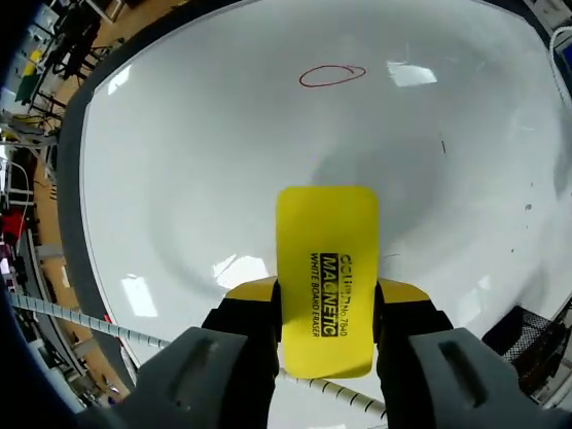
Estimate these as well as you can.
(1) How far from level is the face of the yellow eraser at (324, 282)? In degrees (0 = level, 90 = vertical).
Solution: 6°
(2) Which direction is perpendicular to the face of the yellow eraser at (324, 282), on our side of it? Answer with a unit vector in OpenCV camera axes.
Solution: x=-0.17, y=-0.05, z=-0.98
